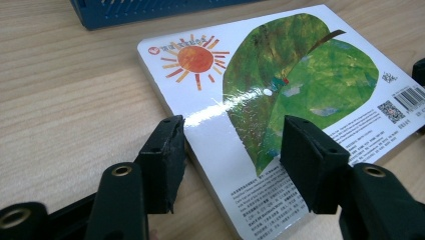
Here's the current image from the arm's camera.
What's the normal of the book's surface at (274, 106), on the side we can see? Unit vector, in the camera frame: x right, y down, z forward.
x=0.17, y=-0.49, z=-0.86
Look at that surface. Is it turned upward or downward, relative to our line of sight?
Up.
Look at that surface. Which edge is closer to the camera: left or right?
Left.
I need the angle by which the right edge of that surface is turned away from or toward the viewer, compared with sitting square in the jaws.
Away by 10 deg.
